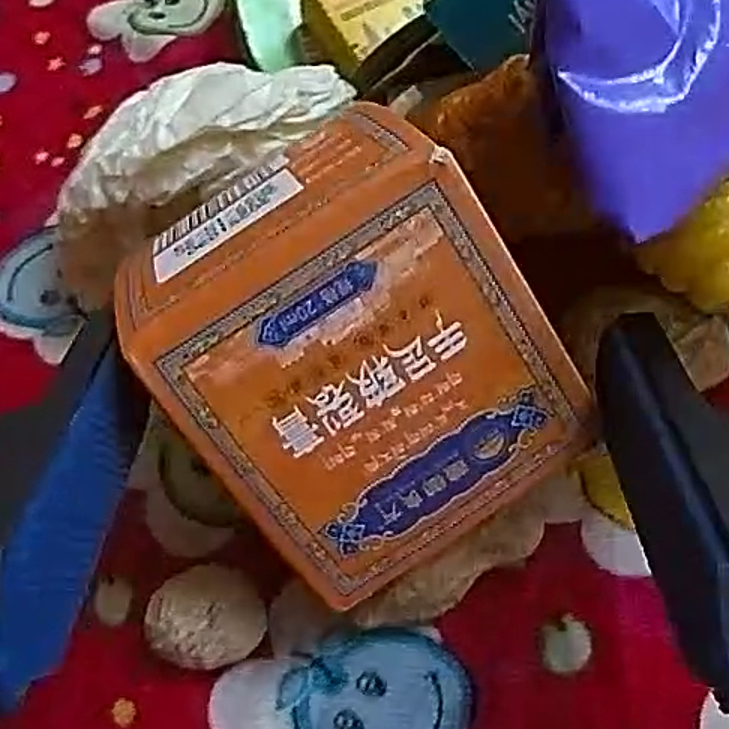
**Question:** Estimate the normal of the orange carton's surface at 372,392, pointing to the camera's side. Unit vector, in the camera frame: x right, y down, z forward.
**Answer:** x=0.18, y=0.33, z=-0.93

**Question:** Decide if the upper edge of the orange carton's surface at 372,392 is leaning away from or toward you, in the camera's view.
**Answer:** toward me

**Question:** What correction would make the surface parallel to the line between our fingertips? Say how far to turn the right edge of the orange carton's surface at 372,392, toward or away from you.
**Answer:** turn it toward me by 11°

